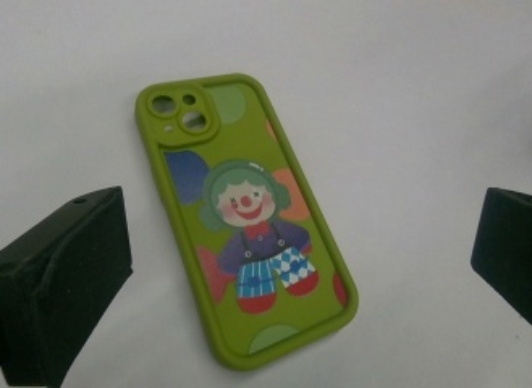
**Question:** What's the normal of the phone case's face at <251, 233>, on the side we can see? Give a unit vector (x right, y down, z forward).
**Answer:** [0.26, -0.41, -0.88]

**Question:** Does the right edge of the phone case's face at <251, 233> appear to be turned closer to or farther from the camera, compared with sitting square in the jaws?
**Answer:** Farther from the camera

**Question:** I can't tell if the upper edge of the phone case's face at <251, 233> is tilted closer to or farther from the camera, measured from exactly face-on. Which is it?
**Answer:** Farther from the camera

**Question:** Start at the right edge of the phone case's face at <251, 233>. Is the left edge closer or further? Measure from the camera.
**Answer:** Closer

